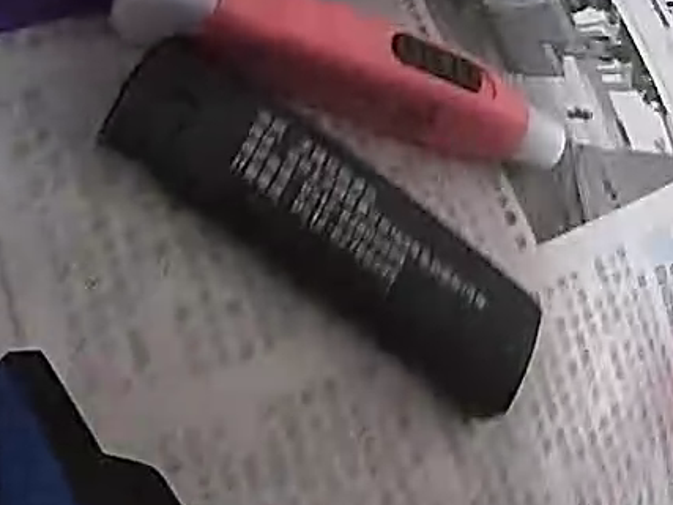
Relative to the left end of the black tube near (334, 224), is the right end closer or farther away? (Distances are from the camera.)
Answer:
Farther away
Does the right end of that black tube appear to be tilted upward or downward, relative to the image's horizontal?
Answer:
Down
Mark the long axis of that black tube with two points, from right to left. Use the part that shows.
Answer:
(530, 374) and (127, 82)
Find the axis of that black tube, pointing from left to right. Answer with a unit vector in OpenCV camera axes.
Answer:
[0.80, 0.54, 0.28]
